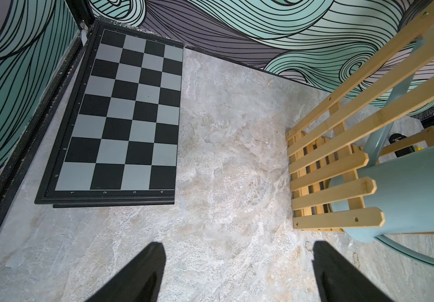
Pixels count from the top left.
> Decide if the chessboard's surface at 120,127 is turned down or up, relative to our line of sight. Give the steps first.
Normal (right, down, forward): (0.22, -0.38, -0.90)
Result: up
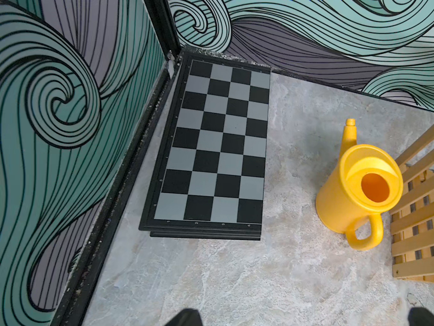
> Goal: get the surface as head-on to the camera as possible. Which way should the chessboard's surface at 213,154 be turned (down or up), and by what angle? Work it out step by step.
Normal (right, down, forward): (-0.13, -0.49, -0.86)
Result: turn it 32° down
